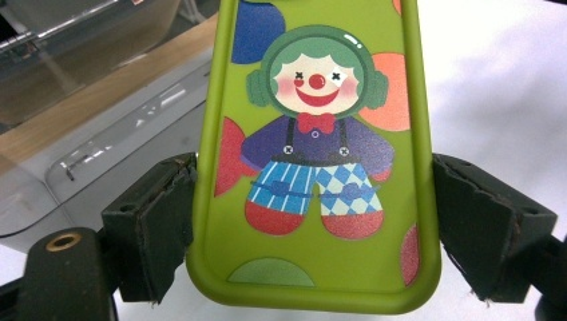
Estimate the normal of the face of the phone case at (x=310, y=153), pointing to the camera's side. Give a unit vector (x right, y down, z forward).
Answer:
(-0.05, -0.26, -0.96)
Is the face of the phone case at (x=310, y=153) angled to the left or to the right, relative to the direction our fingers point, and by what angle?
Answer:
left by 3 degrees
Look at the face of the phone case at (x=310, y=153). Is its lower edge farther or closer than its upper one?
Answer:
closer
